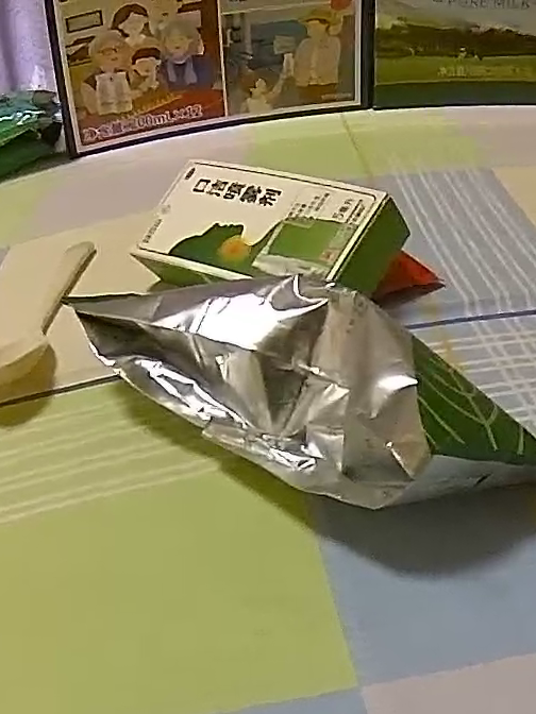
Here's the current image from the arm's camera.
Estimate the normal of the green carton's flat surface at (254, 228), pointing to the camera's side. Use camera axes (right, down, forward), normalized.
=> (-0.46, -0.41, -0.78)
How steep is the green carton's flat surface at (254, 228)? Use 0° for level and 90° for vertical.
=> 35 degrees
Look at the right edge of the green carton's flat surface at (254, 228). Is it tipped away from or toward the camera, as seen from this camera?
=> Toward the camera
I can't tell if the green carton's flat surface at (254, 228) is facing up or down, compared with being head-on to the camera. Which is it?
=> Up
